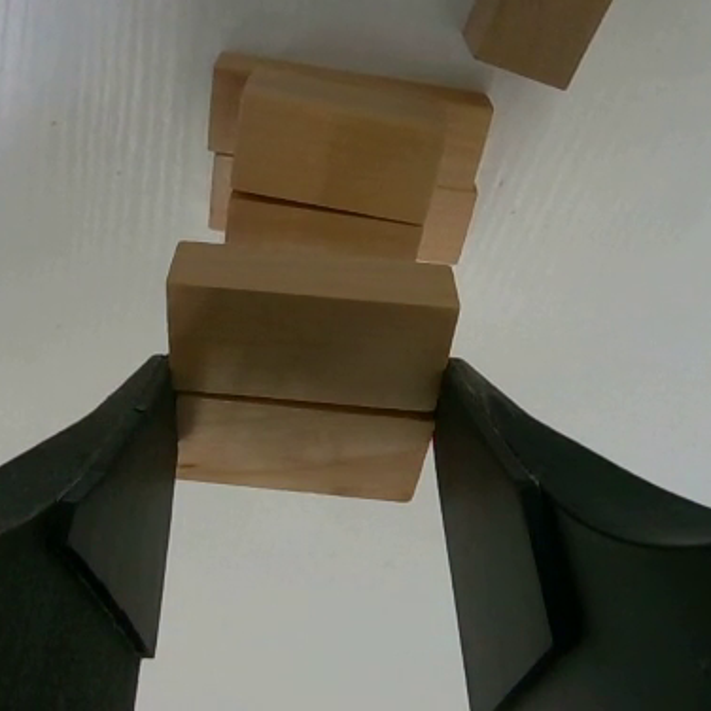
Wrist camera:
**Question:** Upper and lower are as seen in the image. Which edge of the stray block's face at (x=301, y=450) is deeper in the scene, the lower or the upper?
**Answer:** the lower edge

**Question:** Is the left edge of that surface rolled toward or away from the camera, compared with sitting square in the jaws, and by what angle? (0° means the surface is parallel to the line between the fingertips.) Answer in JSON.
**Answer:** {"direction": "away", "degrees": 3}

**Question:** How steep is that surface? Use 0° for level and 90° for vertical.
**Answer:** 3°

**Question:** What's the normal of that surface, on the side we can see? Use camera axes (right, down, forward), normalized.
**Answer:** x=0.00, y=0.65, z=-0.76

